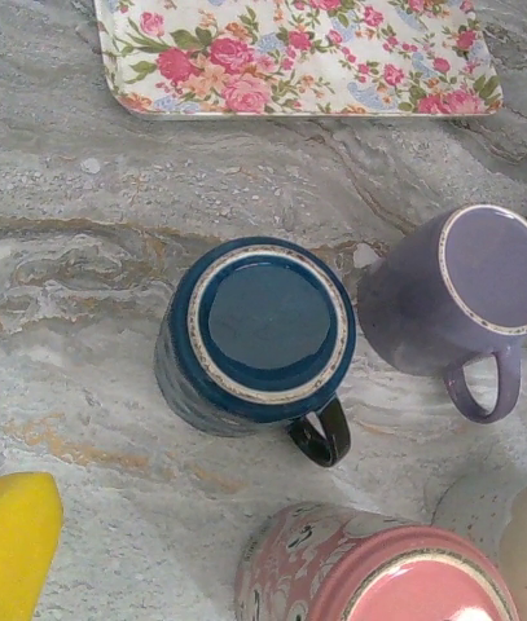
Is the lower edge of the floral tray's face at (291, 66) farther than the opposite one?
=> Nope.
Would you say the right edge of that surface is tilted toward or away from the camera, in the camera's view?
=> Away.
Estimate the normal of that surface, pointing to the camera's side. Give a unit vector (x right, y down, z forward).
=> (0.23, -0.26, -0.94)
